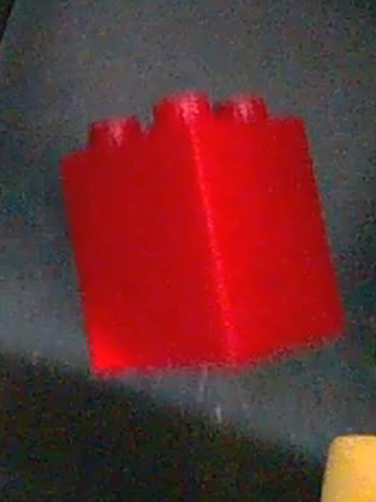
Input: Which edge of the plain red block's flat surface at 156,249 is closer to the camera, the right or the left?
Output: right
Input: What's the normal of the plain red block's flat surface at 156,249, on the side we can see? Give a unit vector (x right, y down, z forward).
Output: [-0.67, 0.13, -0.73]
